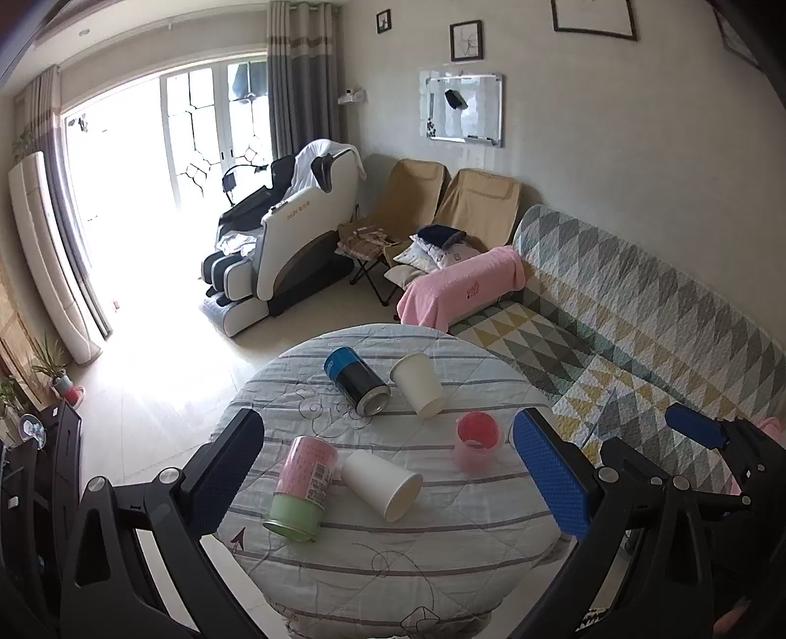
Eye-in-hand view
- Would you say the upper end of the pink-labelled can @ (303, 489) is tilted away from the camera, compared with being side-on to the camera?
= yes
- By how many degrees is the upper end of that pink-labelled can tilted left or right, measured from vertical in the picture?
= 16° right
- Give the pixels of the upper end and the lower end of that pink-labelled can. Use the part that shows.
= (318, 438) and (289, 538)
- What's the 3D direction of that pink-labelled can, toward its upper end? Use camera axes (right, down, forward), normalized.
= (0.11, -0.61, 0.79)
